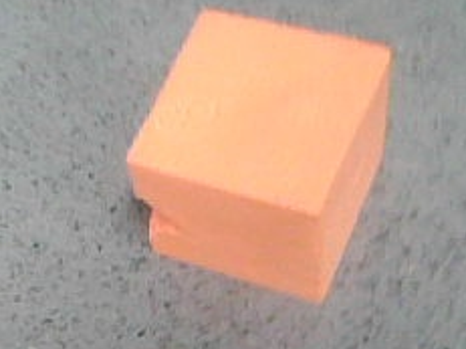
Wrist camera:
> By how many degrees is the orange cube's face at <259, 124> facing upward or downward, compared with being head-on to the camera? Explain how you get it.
Normal (right, down, forward): [-0.09, -0.54, -0.84]
Result: 35 degrees upward.
